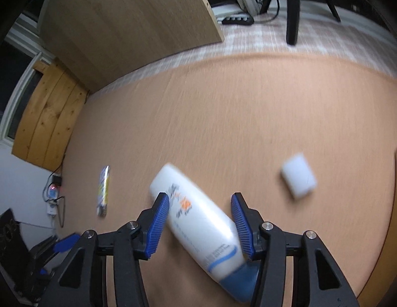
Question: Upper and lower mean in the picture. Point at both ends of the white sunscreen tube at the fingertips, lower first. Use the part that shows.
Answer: <253, 298> and <162, 166>

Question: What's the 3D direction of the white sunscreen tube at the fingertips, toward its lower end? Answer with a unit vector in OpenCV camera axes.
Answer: x=0.52, y=0.61, z=-0.60

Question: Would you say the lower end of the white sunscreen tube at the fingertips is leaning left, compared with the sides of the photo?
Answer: no

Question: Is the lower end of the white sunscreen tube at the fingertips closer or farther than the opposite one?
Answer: closer

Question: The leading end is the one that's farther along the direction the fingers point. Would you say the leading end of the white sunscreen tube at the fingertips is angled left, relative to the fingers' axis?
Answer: yes

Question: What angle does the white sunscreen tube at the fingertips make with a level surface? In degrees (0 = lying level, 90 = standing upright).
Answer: 4°

